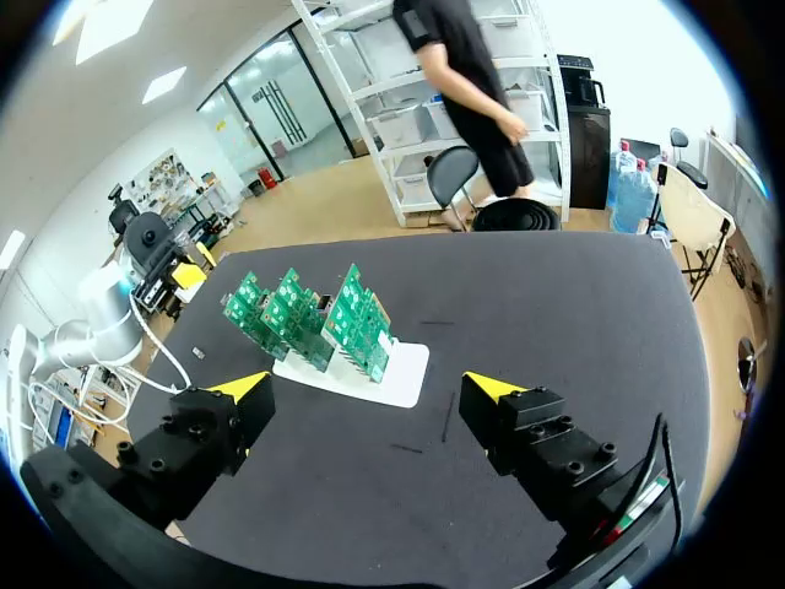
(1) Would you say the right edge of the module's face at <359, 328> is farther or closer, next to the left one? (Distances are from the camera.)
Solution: farther
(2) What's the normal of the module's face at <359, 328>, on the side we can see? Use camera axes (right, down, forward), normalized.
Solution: x=0.91, y=0.01, z=-0.41
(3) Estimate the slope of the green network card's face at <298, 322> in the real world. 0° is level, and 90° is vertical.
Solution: 89°
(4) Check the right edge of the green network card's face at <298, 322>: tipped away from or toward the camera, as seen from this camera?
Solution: away
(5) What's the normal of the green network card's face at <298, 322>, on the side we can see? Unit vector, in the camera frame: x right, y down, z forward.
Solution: x=0.90, y=-0.02, z=-0.43
